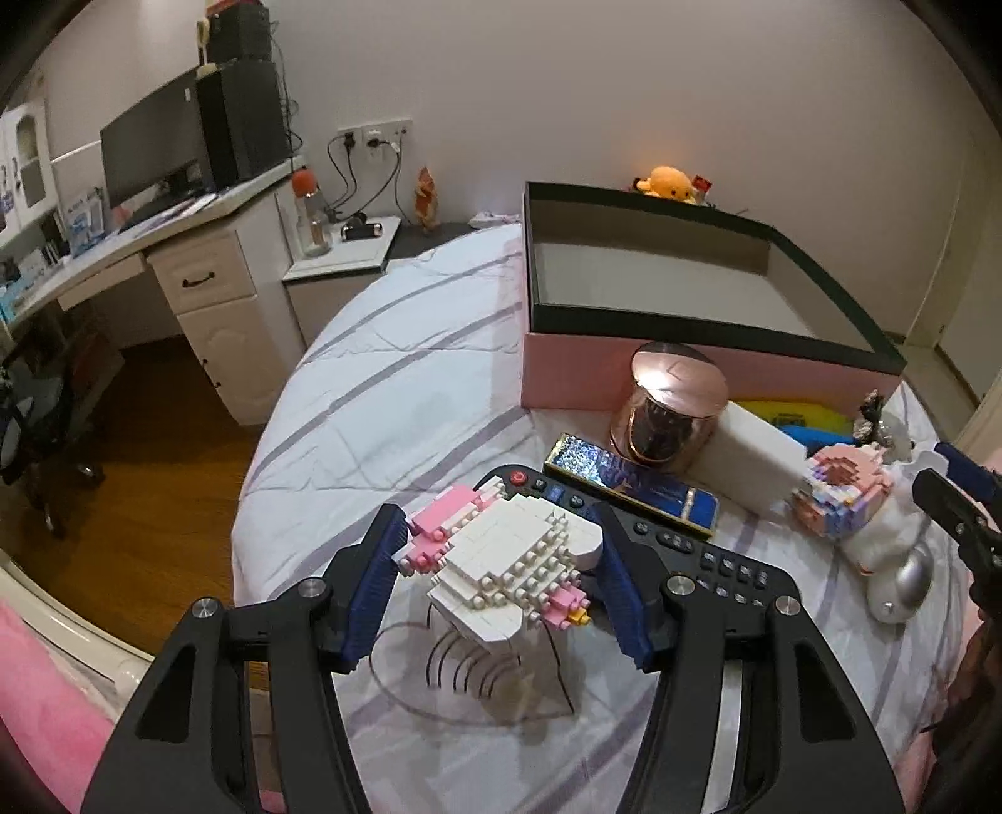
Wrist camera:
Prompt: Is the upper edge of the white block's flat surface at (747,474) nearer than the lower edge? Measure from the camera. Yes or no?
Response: yes

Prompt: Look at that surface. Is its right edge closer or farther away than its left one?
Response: closer

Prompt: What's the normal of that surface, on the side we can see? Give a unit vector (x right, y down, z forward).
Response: (-0.61, 0.45, -0.65)

